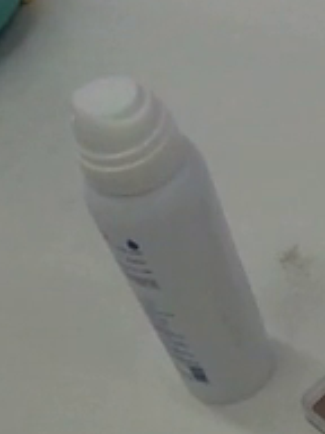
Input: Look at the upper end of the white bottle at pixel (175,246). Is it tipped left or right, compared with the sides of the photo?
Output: left
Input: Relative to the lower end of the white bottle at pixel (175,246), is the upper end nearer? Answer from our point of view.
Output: yes
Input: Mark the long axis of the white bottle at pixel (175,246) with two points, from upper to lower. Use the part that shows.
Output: (100,78) and (243,398)
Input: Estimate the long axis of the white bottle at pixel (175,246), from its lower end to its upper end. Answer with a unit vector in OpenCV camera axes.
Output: [-0.30, -0.69, -0.66]
